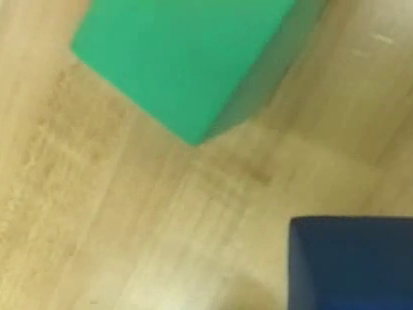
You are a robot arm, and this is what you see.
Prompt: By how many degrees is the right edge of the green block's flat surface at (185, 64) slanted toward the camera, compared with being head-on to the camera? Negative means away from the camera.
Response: 15

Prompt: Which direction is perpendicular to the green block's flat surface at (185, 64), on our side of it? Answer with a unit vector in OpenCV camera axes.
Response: [-0.24, 0.17, -0.96]

